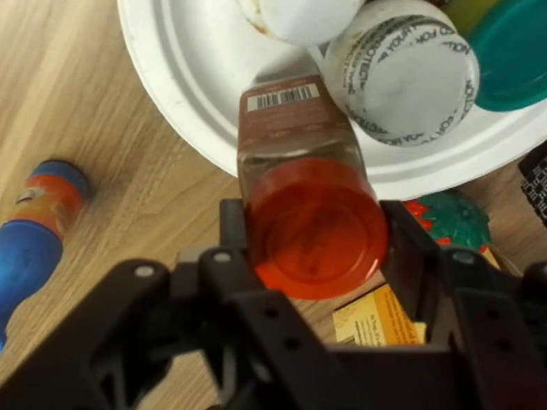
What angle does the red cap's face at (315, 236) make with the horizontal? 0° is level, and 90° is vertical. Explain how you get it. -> Normal (right, down, forward): (-0.01, 0.31, -0.95)
Up: (0.02, 0.65, -0.76)
Result: 22°
